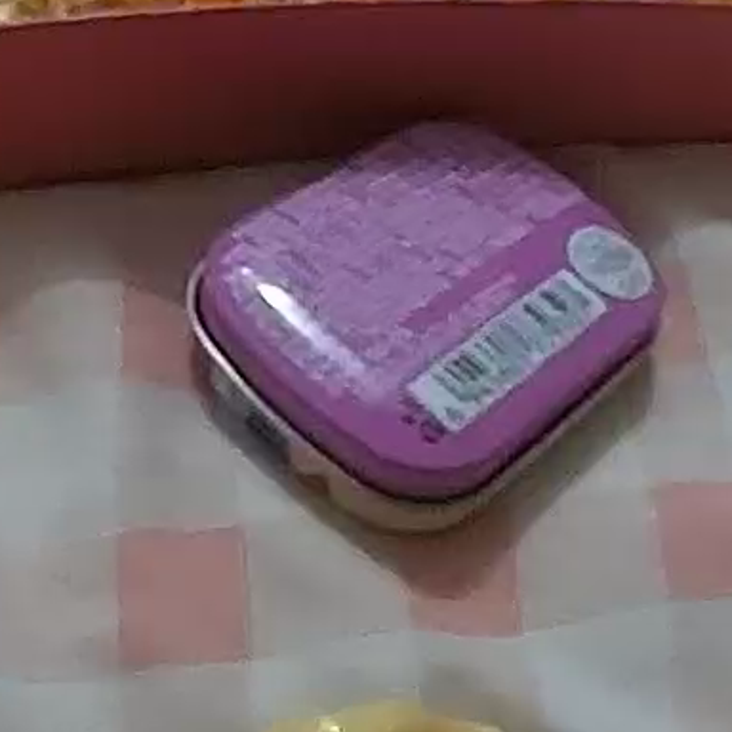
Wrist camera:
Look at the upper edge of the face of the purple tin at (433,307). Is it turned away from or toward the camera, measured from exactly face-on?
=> away
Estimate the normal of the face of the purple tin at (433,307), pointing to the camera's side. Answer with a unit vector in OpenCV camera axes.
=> (0.16, -0.59, -0.79)
